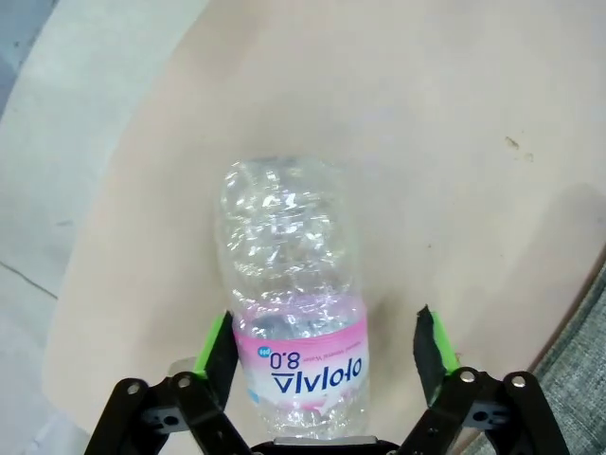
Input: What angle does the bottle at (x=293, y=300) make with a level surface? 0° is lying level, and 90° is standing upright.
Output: 13 degrees
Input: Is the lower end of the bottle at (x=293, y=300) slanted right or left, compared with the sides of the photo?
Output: right
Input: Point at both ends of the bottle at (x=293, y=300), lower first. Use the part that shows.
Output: (x=326, y=443) and (x=263, y=156)
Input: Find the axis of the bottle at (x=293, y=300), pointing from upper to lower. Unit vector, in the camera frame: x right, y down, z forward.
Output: x=0.21, y=0.98, z=-0.06
